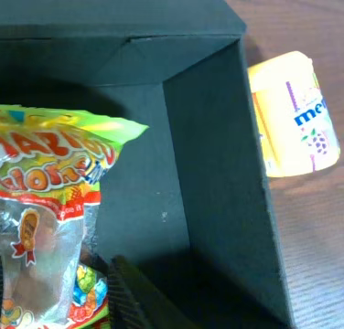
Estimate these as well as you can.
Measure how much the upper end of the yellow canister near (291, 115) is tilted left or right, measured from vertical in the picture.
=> Left by 13 deg
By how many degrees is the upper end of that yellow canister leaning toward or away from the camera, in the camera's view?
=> Toward the camera by 6 deg
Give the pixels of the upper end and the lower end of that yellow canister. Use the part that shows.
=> (277, 56) and (304, 174)
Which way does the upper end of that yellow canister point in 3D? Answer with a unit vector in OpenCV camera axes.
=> x=-0.24, y=-0.96, z=-0.17
